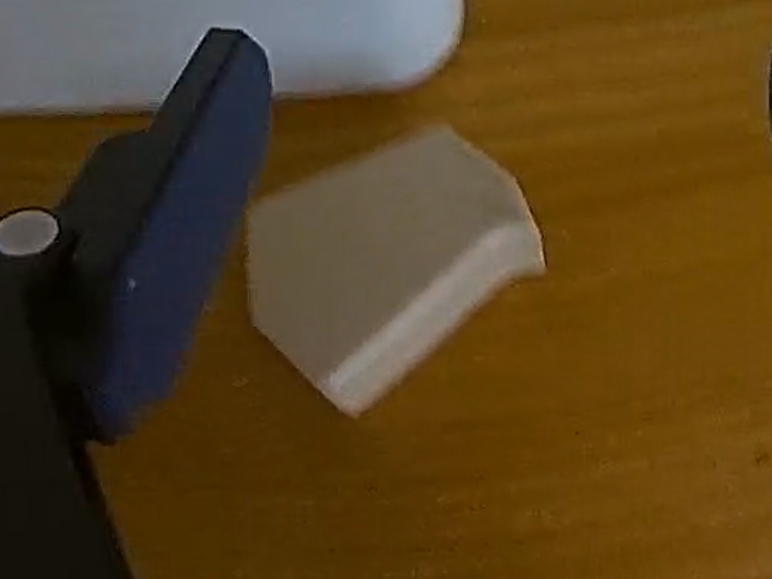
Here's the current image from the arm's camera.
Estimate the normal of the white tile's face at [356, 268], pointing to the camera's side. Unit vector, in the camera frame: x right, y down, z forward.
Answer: (-0.30, -0.25, -0.92)
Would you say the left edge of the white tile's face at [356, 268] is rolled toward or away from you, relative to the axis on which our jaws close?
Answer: away
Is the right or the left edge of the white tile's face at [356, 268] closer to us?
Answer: the right edge
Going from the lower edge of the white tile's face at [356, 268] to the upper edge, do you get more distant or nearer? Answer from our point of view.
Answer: more distant
